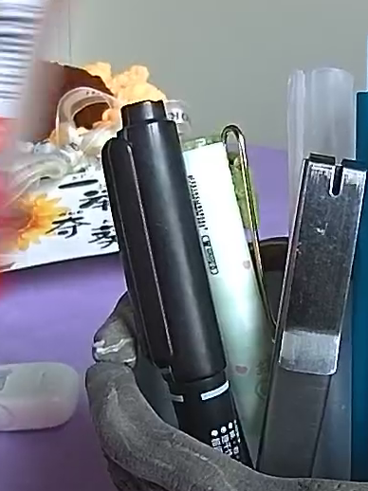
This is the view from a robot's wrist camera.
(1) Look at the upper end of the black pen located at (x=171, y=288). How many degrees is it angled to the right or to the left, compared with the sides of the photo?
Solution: left by 15°
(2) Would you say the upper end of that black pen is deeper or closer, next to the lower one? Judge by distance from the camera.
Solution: closer
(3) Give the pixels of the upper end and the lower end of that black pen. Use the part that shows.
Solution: (x=128, y=104) and (x=223, y=471)
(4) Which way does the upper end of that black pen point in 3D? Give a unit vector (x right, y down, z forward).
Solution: x=-0.24, y=-0.97, z=-0.08
